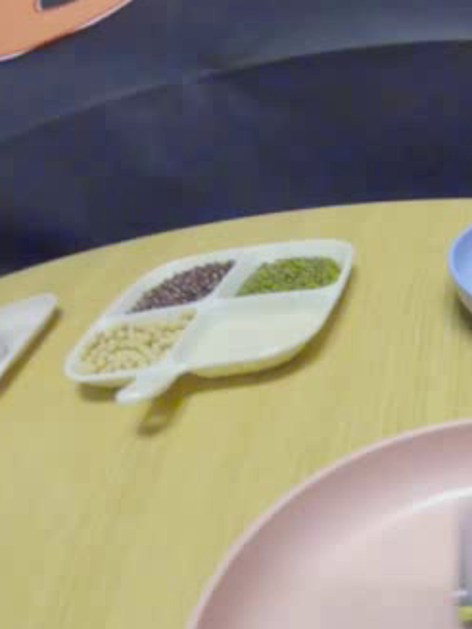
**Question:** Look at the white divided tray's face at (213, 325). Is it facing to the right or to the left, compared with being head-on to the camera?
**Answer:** left

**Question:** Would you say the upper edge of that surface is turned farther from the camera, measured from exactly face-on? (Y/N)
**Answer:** Y

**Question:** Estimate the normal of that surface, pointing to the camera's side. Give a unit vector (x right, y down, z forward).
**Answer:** (-0.23, -0.85, -0.47)

